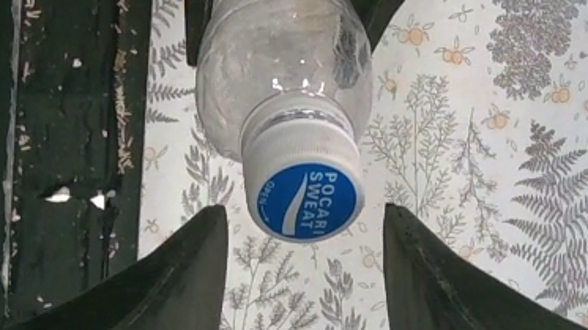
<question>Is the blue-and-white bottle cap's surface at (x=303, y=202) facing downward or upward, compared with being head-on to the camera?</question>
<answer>Downward.</answer>
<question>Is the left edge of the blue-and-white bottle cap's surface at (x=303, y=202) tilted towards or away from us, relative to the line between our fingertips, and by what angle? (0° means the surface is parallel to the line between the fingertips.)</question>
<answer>Towards us by 8°.</answer>
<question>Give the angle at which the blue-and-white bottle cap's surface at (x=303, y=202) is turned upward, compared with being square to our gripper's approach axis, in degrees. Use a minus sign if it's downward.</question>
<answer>17</answer>
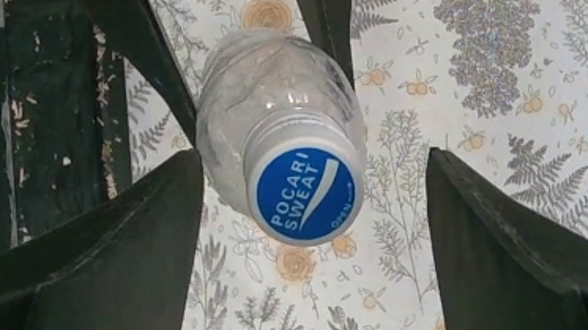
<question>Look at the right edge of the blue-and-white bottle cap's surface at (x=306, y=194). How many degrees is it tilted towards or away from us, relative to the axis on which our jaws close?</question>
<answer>Away from us by 9°.</answer>
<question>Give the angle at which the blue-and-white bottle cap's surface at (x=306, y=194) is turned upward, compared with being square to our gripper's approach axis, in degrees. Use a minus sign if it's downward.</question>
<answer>35</answer>
